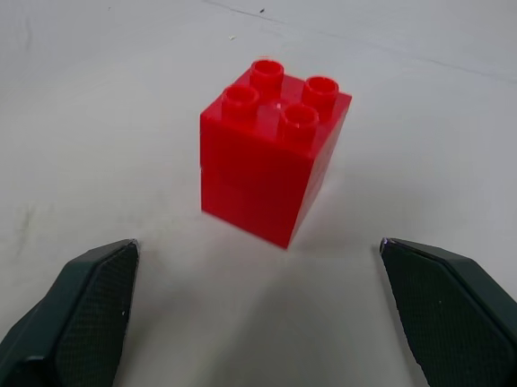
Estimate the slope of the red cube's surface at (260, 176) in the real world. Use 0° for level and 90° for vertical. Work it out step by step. Normal (right, down, forward): x=-0.43, y=0.60, z=-0.67
Up: x=0.10, y=-0.68, z=-0.73
Result: 88 degrees
